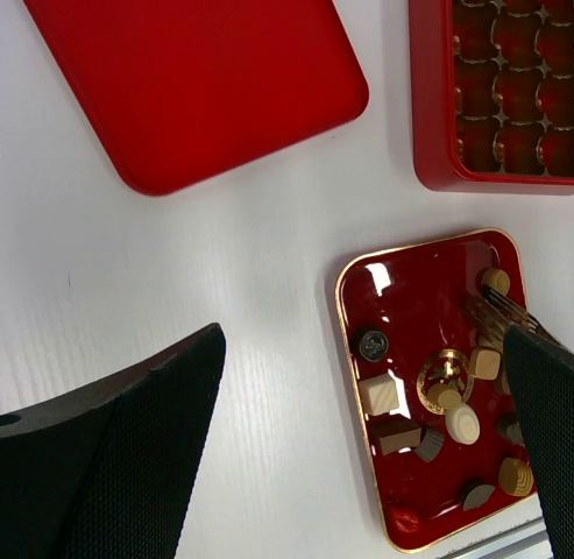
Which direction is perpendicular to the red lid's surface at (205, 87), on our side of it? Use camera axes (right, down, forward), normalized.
(0.19, 0.02, -0.98)
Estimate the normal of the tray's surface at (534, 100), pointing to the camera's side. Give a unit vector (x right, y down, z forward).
(0.16, 0.03, -0.99)
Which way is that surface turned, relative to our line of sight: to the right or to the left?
Right.
